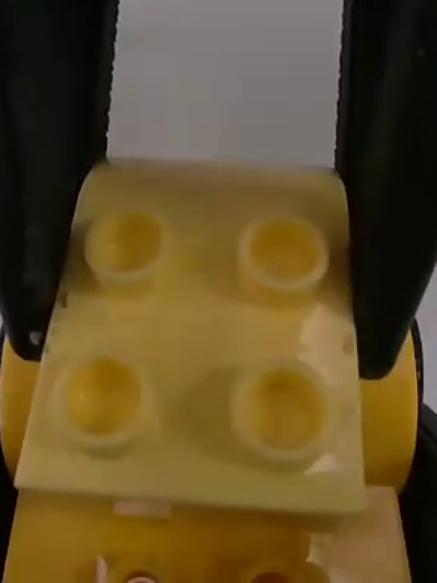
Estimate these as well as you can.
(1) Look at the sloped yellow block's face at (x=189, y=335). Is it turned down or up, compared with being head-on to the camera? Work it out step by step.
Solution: Normal (right, down, forward): x=-0.05, y=-0.32, z=-0.95
Result: up
